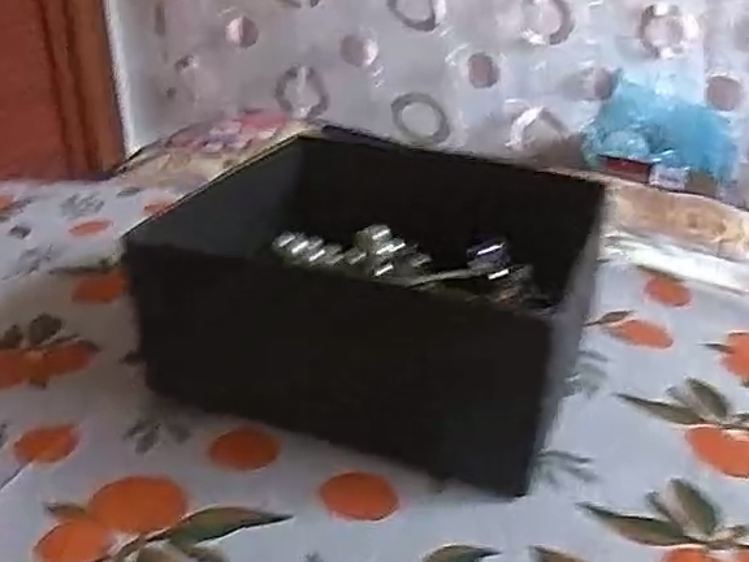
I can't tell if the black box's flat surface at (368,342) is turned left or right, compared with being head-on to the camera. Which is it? Left
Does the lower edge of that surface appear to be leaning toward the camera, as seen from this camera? No
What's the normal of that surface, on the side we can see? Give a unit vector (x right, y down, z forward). [-0.36, 0.40, -0.84]
